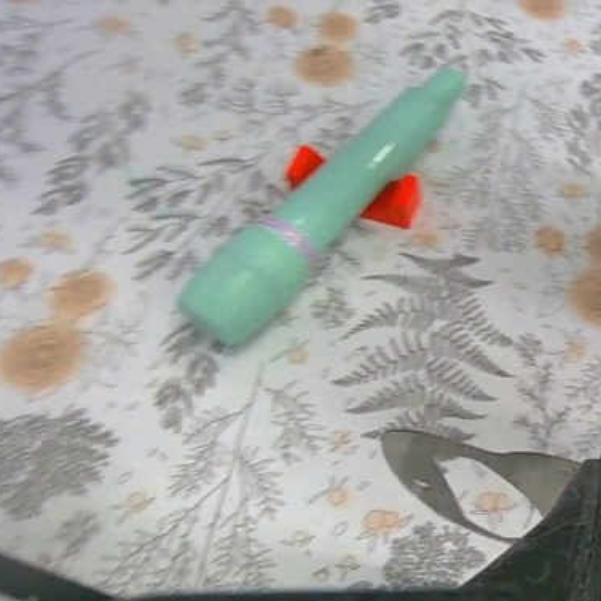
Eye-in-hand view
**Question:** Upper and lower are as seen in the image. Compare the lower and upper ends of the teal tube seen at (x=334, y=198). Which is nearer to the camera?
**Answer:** The lower end

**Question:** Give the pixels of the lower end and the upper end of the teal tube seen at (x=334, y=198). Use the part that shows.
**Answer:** (x=203, y=330) and (x=460, y=72)

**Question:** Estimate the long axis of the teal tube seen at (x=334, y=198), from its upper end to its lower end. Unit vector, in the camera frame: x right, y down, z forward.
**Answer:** (-0.61, 0.72, -0.33)

